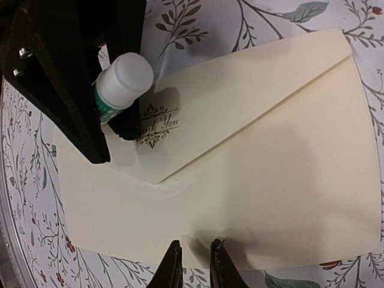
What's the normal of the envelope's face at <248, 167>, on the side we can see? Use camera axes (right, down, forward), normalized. x=-0.41, y=-0.05, z=-0.91
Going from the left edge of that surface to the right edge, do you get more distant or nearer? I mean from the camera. Nearer.
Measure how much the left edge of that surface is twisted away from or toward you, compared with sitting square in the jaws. Away by 24°.
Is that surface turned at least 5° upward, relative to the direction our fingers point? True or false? True.
